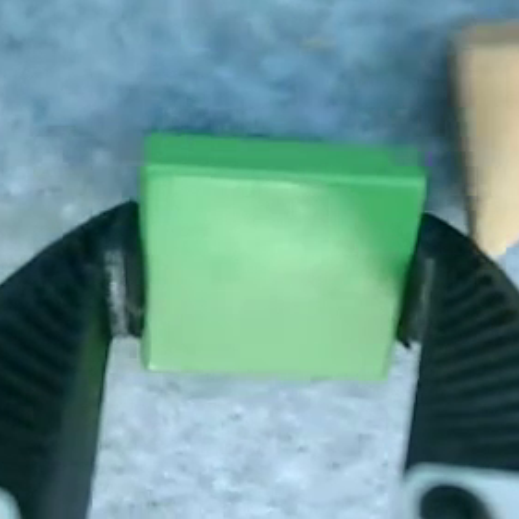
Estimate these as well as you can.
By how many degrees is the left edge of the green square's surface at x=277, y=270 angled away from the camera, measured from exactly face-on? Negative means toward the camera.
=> -2
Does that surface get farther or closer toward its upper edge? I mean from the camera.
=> Closer
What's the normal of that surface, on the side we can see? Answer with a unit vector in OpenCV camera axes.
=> (0.01, 0.62, -0.79)
